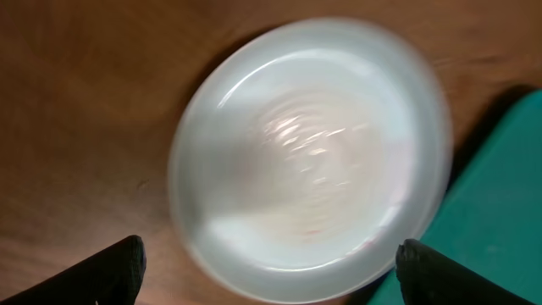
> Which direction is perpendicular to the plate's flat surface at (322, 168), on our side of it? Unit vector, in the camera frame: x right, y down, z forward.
(0.23, 0.25, -0.94)
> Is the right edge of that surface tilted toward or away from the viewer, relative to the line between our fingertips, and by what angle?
away by 13°
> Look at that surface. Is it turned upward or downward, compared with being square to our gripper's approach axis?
up
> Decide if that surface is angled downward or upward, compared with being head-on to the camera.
down
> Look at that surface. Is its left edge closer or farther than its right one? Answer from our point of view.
closer
